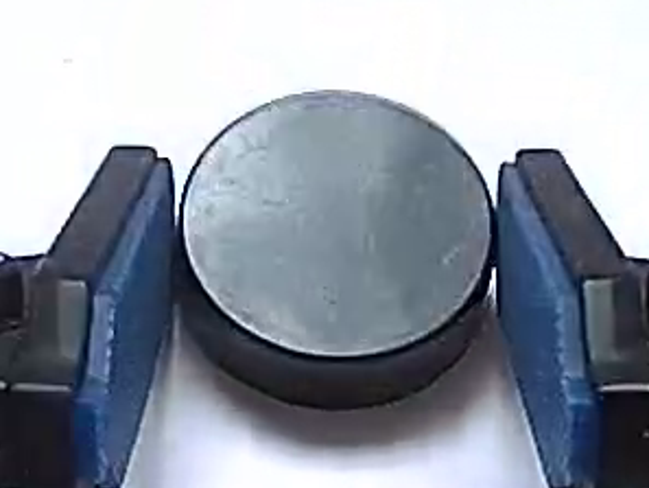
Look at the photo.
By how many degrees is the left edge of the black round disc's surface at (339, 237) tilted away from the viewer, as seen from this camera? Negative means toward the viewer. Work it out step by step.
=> Normal (right, down, forward): x=0.02, y=-0.38, z=-0.92
Result: -2
